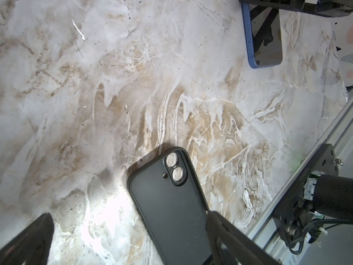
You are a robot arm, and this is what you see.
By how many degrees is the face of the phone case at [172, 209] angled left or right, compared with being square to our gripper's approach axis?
22° right

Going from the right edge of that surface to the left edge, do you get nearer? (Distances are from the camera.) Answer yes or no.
yes

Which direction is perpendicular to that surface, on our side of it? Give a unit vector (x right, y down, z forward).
(0.61, -0.01, -0.79)

